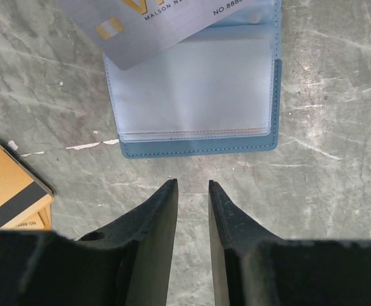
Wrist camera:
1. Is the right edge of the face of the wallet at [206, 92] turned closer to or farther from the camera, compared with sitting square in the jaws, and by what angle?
Closer by 7°
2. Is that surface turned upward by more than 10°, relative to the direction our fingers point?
Yes
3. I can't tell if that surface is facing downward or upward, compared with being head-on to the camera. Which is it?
Down
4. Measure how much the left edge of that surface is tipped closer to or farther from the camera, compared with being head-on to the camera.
Farther by 7°
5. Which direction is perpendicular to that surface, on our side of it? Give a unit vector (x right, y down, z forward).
x=-0.18, y=0.41, z=-0.89
